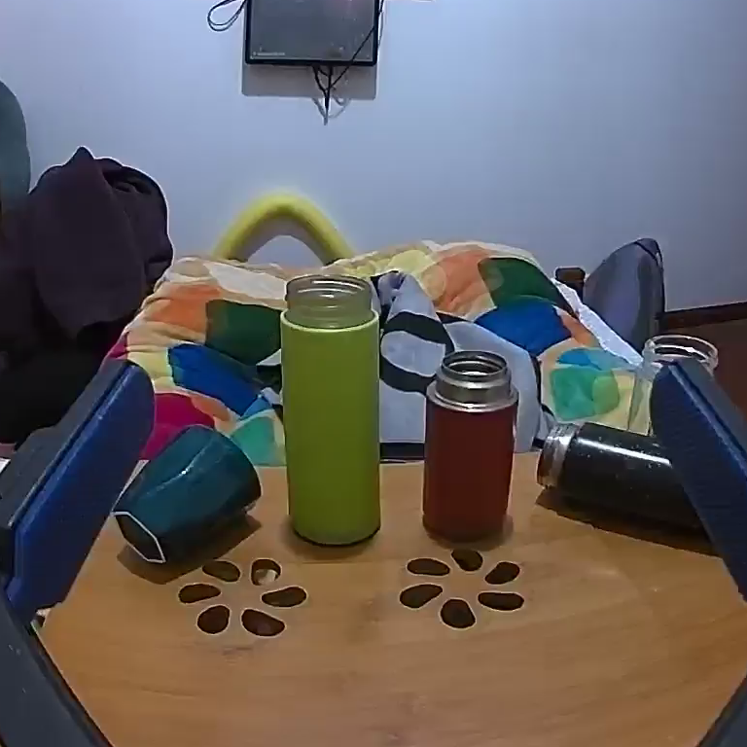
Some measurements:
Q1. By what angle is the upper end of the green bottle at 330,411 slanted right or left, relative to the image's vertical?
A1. left by 1 degree

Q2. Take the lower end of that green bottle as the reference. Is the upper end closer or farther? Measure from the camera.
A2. closer

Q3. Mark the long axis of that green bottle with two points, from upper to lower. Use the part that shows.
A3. 328,275 and 335,545

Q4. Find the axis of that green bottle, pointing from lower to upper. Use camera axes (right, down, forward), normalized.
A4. (0.01, -0.93, -0.38)

